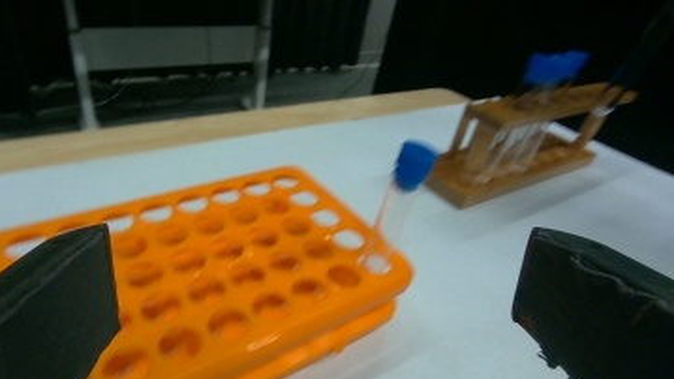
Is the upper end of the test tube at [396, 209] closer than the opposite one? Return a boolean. true
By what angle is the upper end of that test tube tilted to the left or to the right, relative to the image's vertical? 22° right
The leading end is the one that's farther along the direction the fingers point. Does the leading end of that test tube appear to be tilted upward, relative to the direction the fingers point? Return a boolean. false
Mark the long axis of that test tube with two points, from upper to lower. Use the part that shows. [422, 143] and [371, 271]
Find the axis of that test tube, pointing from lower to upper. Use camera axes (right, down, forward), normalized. [0.21, -0.81, -0.55]
